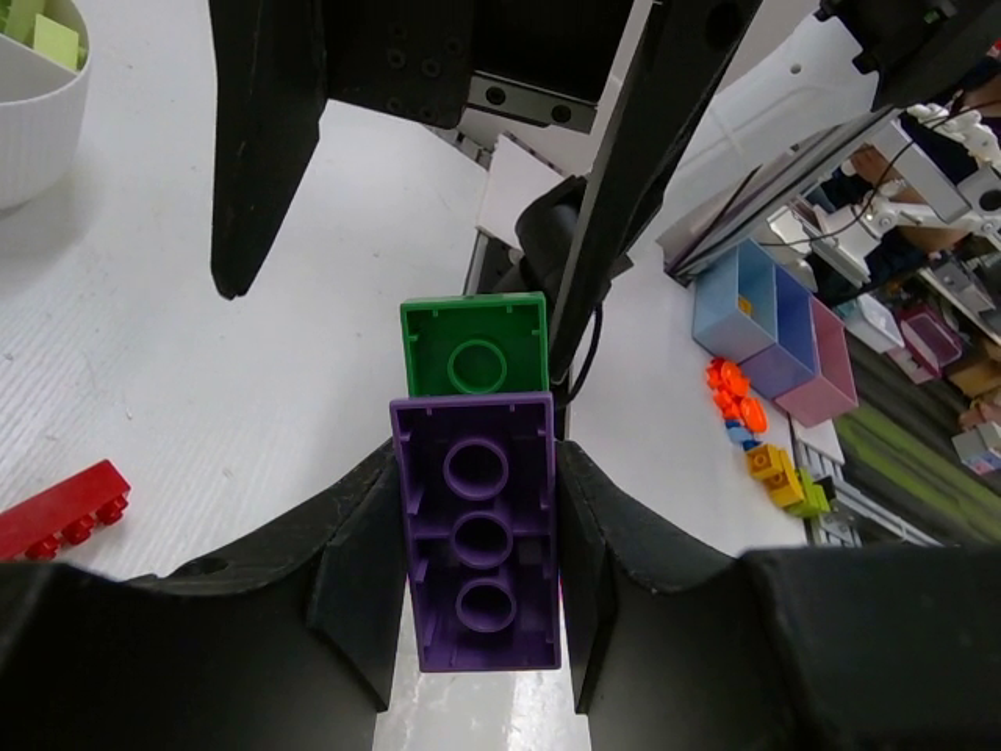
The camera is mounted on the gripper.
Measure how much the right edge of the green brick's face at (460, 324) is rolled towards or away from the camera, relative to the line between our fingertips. 3° towards the camera.
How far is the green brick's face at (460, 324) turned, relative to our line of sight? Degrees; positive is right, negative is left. -7
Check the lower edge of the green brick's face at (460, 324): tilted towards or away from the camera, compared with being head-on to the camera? Away from the camera.
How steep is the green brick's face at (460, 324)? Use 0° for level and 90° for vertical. 64°.
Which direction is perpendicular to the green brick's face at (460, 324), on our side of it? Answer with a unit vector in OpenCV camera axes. x=-0.06, y=0.32, z=-0.95
